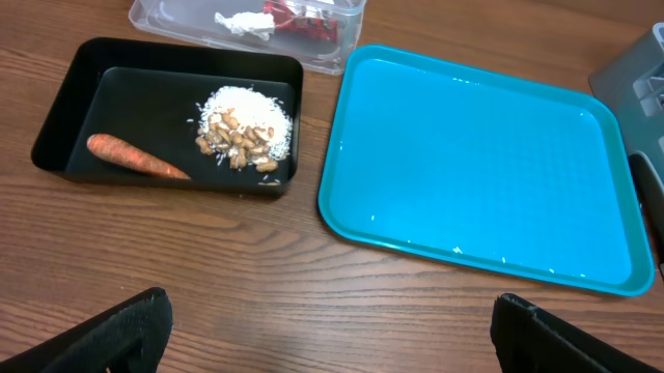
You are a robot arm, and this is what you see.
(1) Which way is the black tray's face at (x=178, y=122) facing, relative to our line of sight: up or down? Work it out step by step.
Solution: Normal (right, down, forward): (0.12, -0.42, -0.90)
Result: up
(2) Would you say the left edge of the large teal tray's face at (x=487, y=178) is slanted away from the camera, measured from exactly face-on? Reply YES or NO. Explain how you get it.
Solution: Normal (right, down, forward): (0.13, -0.42, -0.90)
Result: NO
